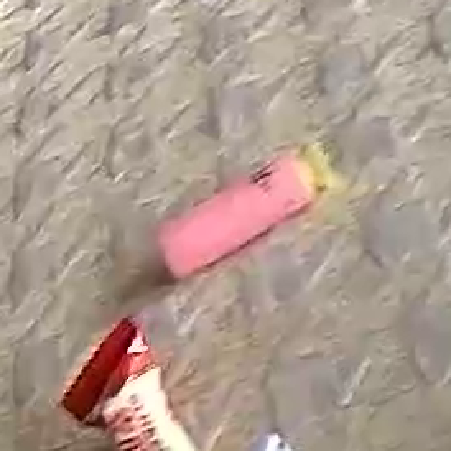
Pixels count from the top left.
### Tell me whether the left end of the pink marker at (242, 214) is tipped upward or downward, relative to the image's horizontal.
Downward

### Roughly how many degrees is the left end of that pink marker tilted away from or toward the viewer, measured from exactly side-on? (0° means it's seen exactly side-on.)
3° away from the viewer

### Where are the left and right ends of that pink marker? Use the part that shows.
(156, 267) and (329, 161)

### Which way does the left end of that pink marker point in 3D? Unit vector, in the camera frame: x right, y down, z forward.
x=-0.87, y=0.48, z=0.07

